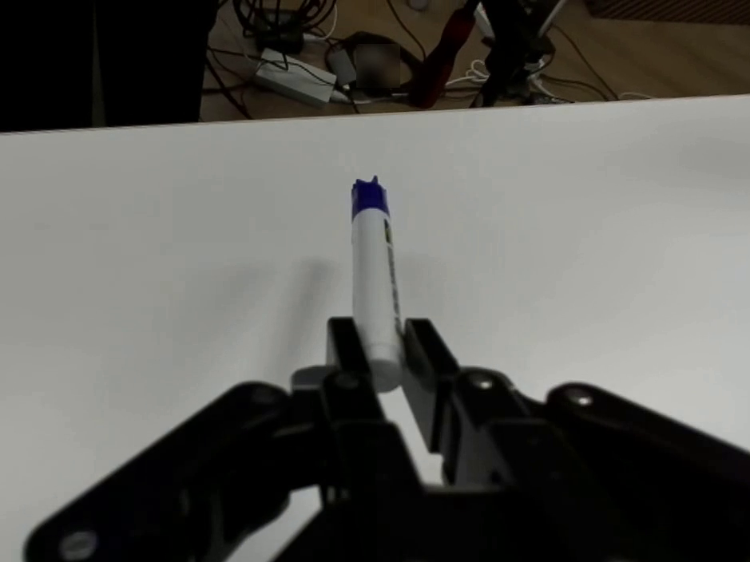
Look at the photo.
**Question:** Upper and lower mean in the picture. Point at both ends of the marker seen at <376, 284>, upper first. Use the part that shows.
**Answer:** <366, 177> and <385, 391>

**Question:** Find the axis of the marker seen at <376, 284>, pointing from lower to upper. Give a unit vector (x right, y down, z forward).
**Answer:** [-0.05, -0.60, 0.80]

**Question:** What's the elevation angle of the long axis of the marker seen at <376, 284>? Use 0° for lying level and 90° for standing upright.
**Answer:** 21°

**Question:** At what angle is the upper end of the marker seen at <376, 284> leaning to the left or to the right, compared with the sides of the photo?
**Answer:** 5° left

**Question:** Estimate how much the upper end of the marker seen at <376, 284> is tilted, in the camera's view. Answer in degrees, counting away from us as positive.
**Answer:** 55

